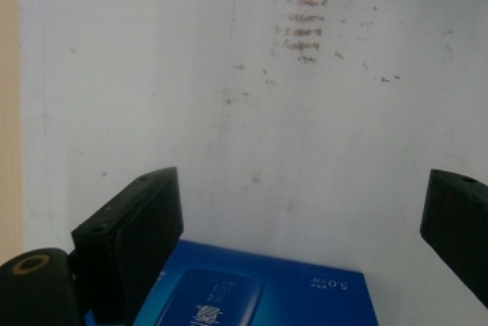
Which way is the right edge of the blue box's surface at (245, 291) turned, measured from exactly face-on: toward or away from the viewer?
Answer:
Away from the viewer.
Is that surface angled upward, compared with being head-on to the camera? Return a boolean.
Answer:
True
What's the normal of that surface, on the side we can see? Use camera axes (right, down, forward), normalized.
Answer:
(0.12, -0.97, -0.21)
